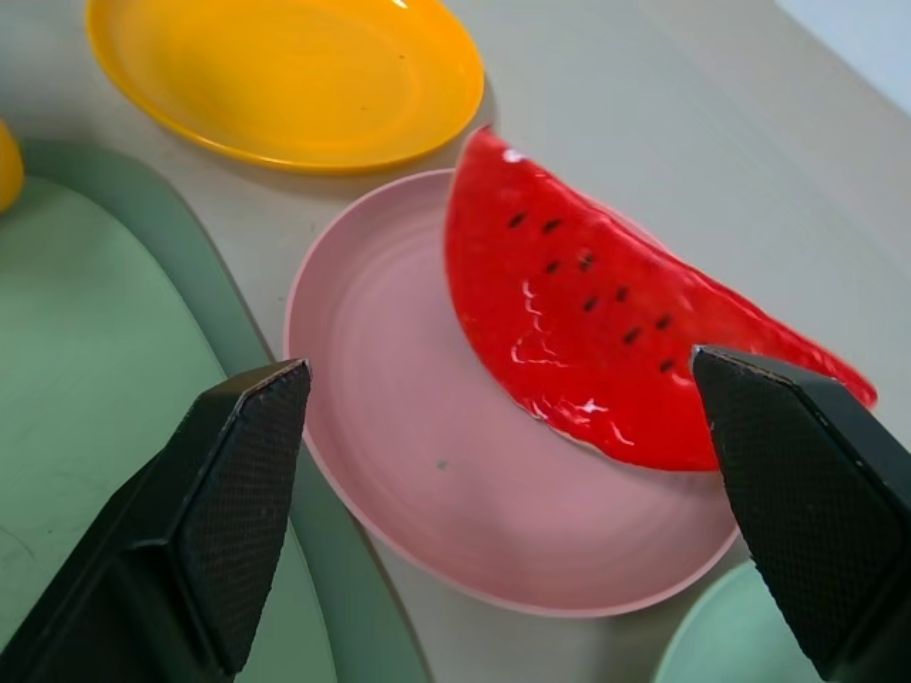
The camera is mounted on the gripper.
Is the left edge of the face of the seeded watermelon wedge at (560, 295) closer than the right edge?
no
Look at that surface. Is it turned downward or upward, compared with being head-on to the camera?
down
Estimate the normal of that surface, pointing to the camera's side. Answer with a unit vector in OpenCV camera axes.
x=-0.36, y=0.28, z=-0.89
